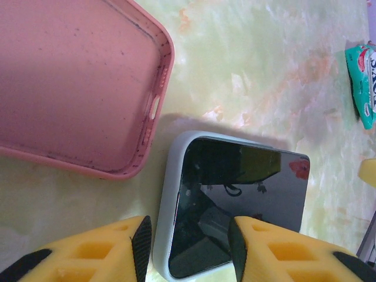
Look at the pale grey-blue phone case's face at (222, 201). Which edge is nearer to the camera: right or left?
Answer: left
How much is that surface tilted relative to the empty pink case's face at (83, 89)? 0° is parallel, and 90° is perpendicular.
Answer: 6°
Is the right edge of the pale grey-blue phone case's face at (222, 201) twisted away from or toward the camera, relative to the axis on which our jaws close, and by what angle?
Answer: 41° away
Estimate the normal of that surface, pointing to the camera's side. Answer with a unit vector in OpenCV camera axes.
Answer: [0.64, 0.04, -0.77]
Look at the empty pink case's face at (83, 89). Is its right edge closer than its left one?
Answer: no
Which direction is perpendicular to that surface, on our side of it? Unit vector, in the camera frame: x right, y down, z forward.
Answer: [0.67, -0.04, -0.74]
